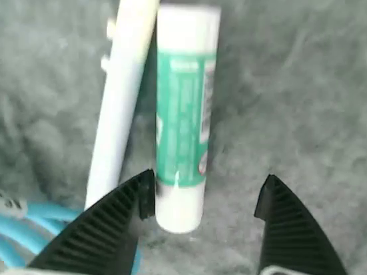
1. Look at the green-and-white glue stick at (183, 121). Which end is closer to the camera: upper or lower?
The upper end.
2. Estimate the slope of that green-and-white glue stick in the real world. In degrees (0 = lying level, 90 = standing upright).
0°.
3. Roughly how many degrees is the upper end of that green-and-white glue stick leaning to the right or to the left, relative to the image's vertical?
To the right by 3°.
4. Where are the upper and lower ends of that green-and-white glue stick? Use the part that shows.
(190, 5) and (176, 232)
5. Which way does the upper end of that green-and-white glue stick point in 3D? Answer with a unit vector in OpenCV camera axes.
x=0.06, y=-0.92, z=-0.38
